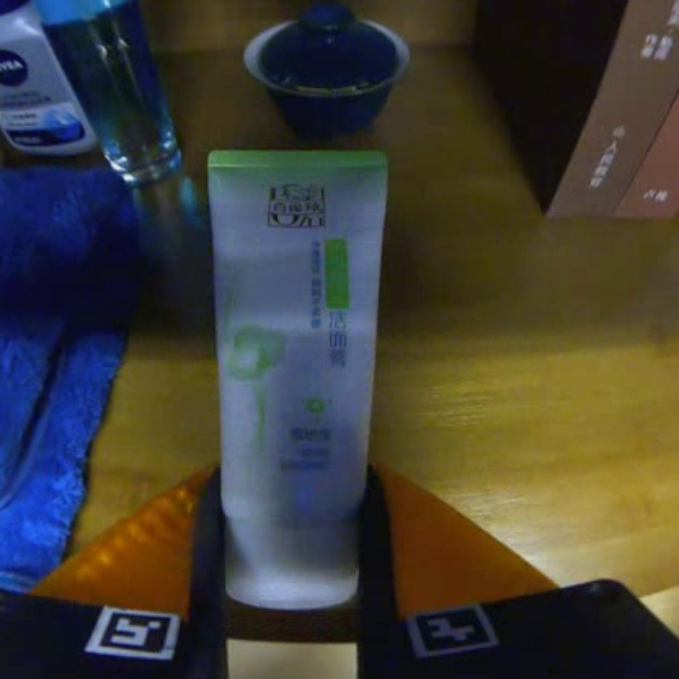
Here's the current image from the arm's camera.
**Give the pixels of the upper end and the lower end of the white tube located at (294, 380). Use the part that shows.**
(302, 150) and (286, 608)

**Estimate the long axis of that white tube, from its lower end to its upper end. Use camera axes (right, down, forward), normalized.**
x=0.04, y=-0.99, z=-0.15

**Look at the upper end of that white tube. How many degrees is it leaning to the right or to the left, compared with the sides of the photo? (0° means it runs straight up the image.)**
To the right by 2 degrees

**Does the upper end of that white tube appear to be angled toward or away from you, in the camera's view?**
Toward me

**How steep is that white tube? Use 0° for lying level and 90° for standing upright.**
32 degrees

